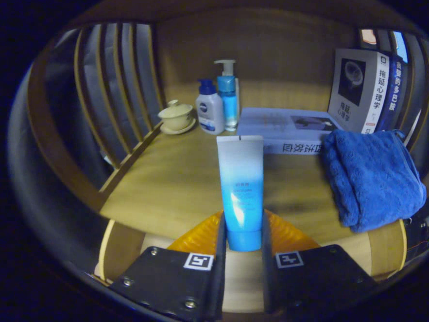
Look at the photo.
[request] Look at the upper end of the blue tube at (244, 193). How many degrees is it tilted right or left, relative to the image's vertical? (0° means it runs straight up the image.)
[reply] 0°
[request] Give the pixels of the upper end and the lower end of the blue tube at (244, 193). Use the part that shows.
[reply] (245, 135) and (244, 251)
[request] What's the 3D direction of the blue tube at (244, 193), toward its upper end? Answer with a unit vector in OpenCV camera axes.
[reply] (0.01, -1.00, -0.02)
